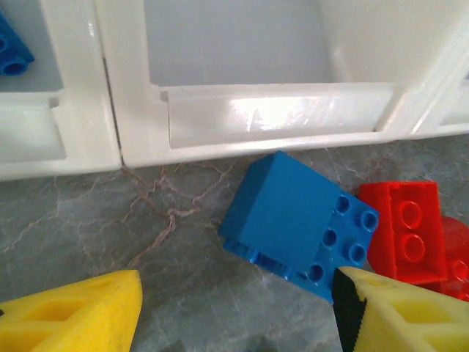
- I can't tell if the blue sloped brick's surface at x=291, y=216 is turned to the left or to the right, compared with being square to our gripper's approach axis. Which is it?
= To the right
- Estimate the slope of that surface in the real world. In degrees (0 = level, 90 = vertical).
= 2°
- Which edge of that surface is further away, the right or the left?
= The right edge
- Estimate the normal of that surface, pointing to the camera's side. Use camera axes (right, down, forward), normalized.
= x=0.30, y=-0.12, z=-0.95
